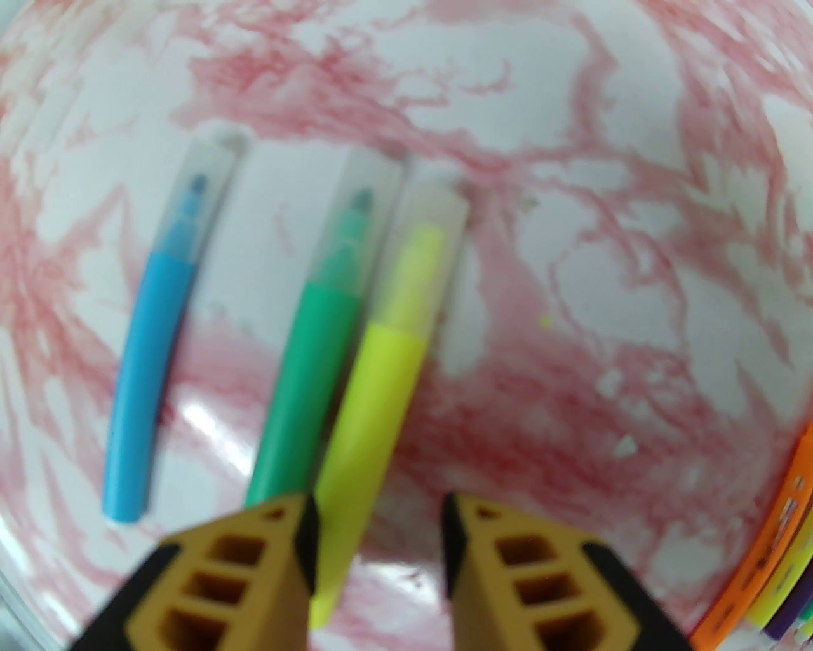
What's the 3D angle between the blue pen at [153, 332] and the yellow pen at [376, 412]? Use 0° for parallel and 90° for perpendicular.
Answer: 1 degree
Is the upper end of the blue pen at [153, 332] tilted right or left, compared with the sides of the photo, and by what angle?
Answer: 14 degrees right
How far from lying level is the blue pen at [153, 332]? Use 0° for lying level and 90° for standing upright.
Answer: 2 degrees
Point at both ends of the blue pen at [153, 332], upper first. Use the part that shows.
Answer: [218, 146] and [122, 523]
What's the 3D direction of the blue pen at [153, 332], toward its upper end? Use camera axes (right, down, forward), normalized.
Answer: x=0.29, y=-0.96, z=0.04
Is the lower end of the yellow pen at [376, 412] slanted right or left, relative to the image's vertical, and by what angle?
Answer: 17 degrees left
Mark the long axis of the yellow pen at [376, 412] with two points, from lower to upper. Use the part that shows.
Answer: [308, 627] and [441, 185]
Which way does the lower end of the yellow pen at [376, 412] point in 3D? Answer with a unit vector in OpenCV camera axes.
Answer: x=-0.28, y=0.96, z=-0.06
